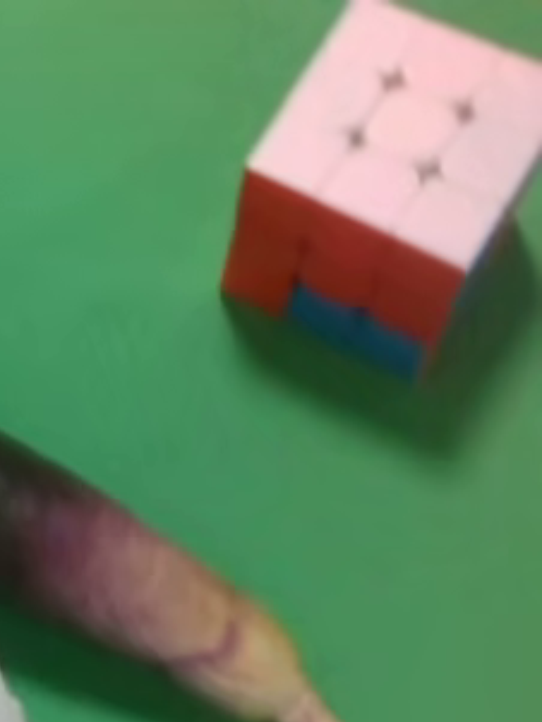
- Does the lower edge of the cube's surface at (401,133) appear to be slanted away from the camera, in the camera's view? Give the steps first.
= Normal (right, down, forward): x=0.10, y=-0.34, z=-0.93
Result: Nope.
